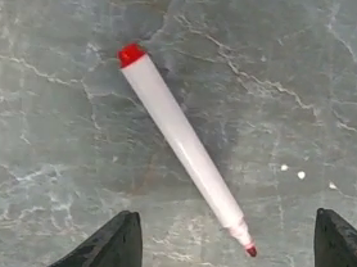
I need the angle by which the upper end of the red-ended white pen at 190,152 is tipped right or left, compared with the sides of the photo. Left by 32 deg
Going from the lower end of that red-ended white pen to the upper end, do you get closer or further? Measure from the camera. Closer
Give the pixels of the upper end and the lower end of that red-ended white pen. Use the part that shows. 124,47 and 255,255
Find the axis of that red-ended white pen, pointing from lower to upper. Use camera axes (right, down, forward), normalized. x=-0.51, y=-0.82, z=-0.26
